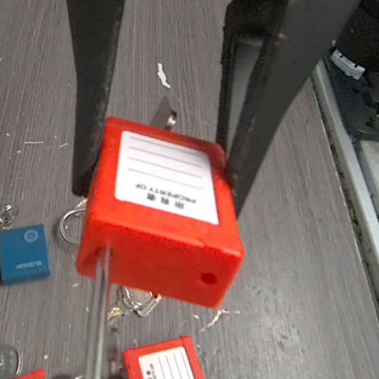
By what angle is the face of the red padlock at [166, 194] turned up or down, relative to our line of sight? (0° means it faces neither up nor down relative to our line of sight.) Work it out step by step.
Normal (right, down, forward): (0.32, -0.74, -0.59)
Result: 50 degrees up
